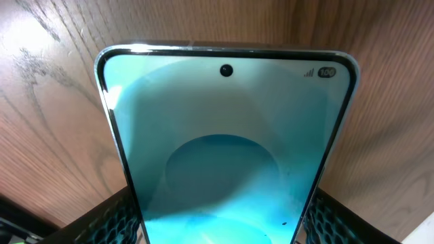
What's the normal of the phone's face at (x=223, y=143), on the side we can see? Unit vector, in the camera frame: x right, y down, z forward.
(-0.05, 0.51, -0.86)
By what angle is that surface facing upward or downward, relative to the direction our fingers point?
5° down
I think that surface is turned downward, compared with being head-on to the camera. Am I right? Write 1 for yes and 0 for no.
1
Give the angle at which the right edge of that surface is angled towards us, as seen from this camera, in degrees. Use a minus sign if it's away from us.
2
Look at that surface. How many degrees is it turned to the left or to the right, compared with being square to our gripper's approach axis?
2° left
